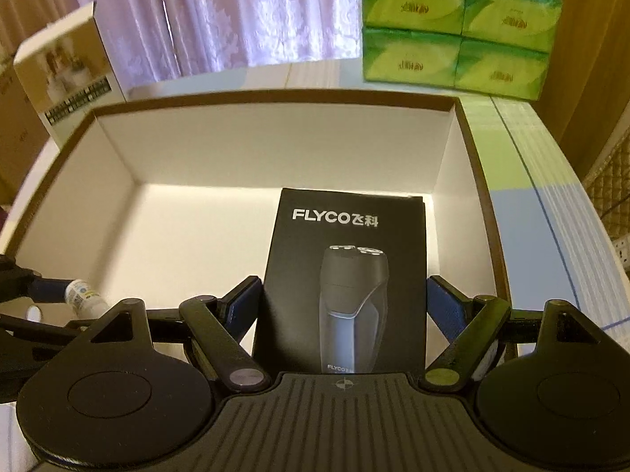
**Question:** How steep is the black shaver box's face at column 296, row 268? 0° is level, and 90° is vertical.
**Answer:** 11°

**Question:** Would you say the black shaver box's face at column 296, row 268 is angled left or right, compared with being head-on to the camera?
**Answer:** left

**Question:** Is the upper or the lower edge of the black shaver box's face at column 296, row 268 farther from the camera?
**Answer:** the upper edge

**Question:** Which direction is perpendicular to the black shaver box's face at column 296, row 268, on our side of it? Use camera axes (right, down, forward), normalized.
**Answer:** x=-0.15, y=-0.35, z=-0.93

